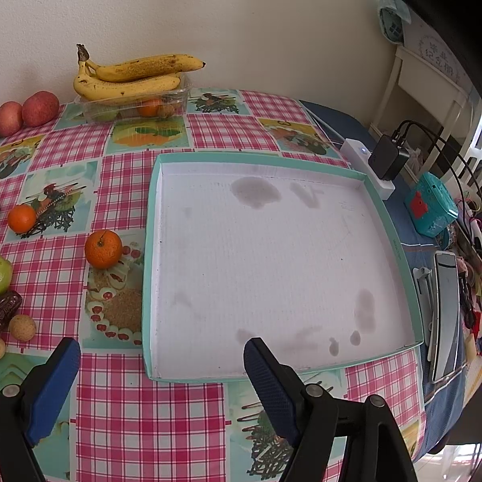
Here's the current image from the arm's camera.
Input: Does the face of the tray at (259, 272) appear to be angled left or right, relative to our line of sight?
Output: right
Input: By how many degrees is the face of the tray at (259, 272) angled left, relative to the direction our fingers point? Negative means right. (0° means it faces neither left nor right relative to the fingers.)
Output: 6
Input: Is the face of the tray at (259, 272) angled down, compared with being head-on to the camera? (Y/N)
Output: N
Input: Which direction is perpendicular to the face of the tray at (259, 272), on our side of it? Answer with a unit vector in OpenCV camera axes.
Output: (0.21, -0.53, -0.82)
